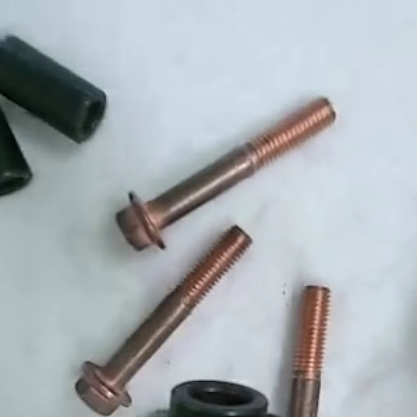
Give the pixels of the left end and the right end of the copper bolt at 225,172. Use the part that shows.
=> 124,235 and 331,105
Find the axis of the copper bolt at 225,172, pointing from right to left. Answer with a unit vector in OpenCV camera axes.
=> x=-0.85, y=0.52, z=0.06
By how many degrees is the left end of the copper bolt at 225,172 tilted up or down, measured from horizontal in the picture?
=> 32 degrees down.
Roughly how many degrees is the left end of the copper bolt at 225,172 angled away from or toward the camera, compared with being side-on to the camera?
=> 1 degree away from the camera.
